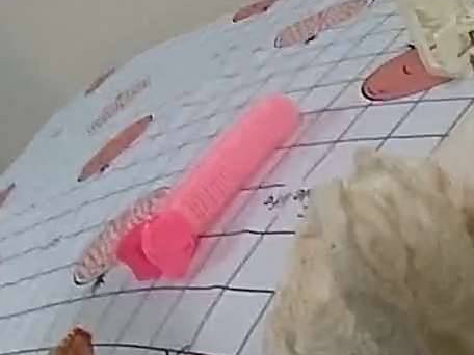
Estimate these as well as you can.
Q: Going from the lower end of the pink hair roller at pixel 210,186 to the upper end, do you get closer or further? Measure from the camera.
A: Further.
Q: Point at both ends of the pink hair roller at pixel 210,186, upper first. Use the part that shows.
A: 293,100 and 137,279
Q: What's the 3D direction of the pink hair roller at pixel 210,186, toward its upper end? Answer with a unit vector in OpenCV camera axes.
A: (0.56, -0.66, 0.50)
